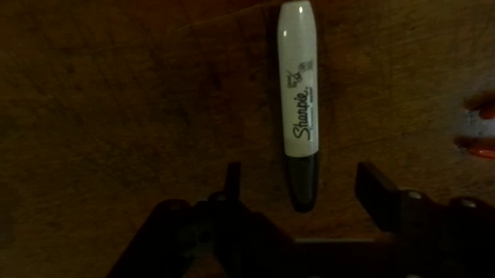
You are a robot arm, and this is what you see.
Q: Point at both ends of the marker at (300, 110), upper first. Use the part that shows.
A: (294, 1) and (304, 212)
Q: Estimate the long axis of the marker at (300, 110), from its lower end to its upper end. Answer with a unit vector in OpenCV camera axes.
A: (-0.13, -0.88, -0.45)
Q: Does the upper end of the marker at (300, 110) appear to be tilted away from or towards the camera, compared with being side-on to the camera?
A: towards
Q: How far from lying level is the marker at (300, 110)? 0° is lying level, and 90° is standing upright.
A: 4°
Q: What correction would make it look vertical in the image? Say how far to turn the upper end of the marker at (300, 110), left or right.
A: turn it right by 3°
